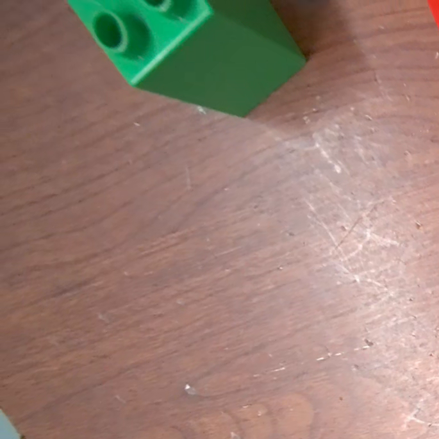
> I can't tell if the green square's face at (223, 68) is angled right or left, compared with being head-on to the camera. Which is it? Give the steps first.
Normal (right, down, forward): x=0.47, y=0.82, z=-0.34
Result: right
